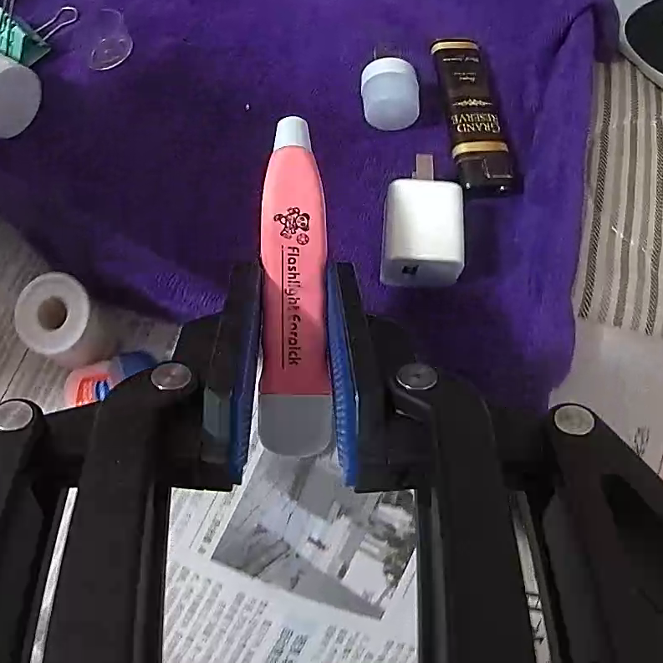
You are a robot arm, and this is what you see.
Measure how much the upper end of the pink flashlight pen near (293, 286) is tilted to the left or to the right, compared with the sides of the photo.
1° left

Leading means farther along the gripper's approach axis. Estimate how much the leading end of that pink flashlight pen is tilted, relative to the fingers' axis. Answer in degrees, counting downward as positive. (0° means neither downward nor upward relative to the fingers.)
-45

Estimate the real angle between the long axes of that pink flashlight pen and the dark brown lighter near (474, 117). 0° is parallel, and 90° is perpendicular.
4°

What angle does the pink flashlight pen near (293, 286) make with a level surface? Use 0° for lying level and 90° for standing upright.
4°

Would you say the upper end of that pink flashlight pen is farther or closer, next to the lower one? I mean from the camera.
farther

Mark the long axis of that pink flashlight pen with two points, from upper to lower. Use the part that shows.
(290, 115) and (297, 456)

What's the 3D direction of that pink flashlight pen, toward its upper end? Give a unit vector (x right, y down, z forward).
[-0.05, -0.99, 0.16]

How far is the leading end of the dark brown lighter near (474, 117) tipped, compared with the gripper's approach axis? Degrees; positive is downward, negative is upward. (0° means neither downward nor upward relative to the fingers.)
-41

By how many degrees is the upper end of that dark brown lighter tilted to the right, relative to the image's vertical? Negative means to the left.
-13

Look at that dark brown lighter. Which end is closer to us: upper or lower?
lower

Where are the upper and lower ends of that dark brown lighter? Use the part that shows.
(454, 35) and (491, 199)

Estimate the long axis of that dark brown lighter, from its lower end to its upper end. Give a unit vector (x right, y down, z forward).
[-0.01, -0.97, 0.23]

